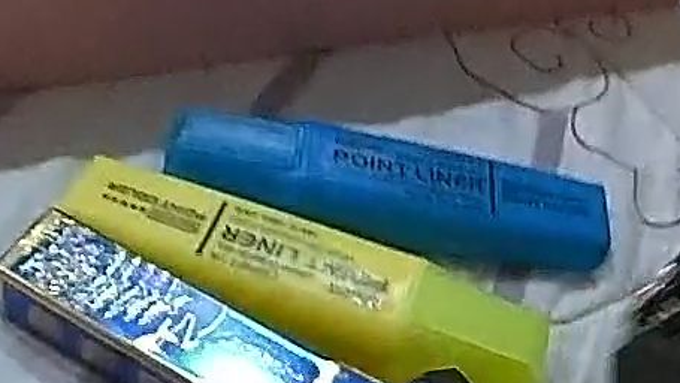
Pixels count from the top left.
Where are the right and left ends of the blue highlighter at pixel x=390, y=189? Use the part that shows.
x=611, y=241 and x=167, y=136
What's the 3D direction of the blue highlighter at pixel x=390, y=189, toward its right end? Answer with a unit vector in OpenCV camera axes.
[0.97, 0.23, 0.11]
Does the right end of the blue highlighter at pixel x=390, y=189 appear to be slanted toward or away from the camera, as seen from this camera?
away
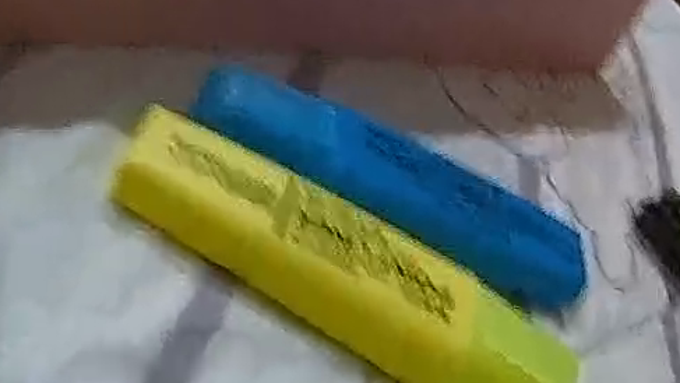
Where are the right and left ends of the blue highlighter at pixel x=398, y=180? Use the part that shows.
x=584, y=293 and x=202, y=76
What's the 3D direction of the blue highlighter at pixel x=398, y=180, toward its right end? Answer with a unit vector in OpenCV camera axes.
[0.85, 0.42, 0.32]
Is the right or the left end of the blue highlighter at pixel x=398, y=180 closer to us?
left
